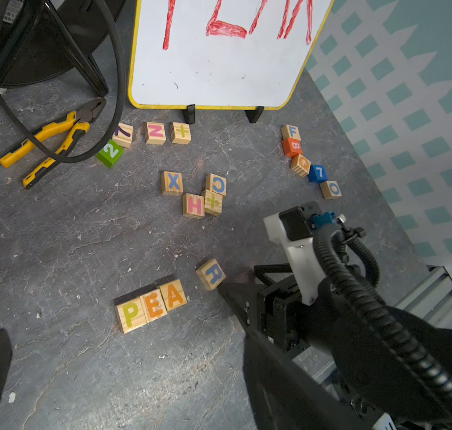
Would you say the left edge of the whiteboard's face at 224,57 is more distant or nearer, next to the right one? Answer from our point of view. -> Nearer
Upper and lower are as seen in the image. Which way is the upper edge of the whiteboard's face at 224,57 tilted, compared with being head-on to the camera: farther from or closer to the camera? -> Closer
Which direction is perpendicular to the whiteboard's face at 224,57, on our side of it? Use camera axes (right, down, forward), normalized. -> x=0.62, y=0.59, z=-0.53
